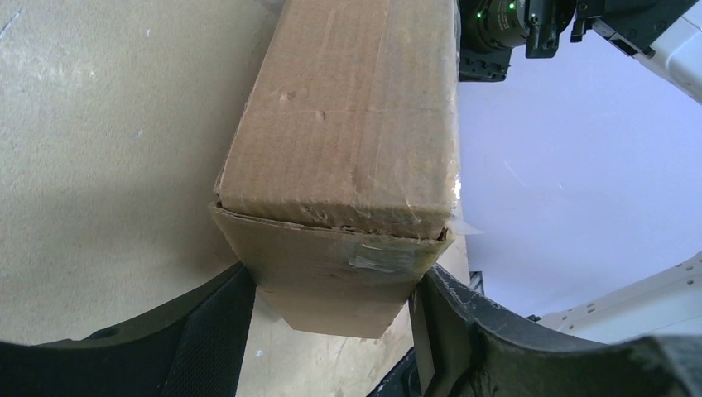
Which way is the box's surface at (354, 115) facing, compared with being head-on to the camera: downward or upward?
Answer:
up
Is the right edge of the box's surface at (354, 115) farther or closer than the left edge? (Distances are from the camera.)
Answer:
closer
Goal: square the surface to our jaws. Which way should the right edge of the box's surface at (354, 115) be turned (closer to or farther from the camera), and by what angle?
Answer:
turn it 7 degrees farther from the camera
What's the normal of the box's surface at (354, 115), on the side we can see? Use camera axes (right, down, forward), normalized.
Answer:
[-0.12, -0.52, -0.84]
